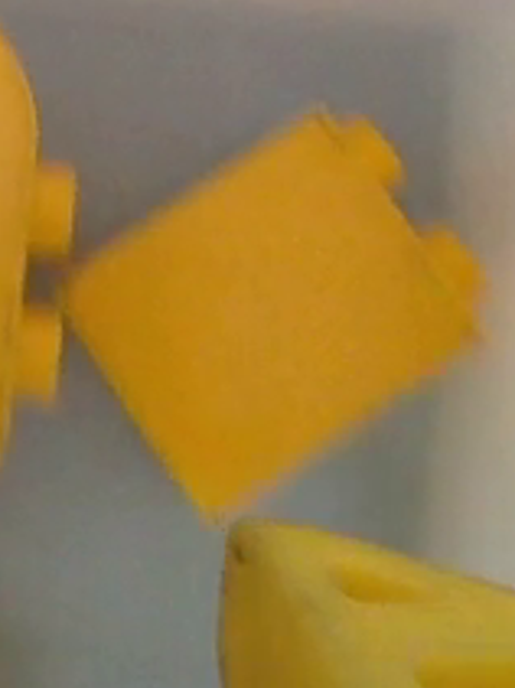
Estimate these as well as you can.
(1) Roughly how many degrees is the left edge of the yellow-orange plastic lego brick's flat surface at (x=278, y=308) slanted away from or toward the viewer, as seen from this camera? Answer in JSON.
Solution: {"direction": "toward", "degrees": 9}
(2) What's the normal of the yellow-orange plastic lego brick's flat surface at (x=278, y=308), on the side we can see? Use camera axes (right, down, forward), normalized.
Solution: (0.14, 0.02, -0.99)
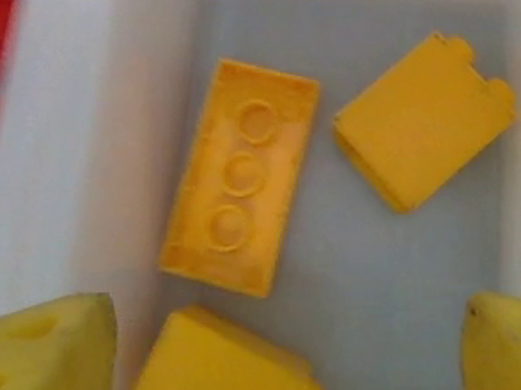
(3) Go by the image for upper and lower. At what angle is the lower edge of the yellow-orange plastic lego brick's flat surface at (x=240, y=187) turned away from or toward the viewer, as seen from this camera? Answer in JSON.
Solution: {"direction": "toward", "degrees": 8}
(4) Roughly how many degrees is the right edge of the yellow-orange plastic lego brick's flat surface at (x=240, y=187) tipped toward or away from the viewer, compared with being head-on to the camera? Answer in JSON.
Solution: {"direction": "toward", "degrees": 11}
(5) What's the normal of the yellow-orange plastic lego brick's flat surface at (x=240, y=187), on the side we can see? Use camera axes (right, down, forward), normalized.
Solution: (-0.16, -0.12, -0.98)
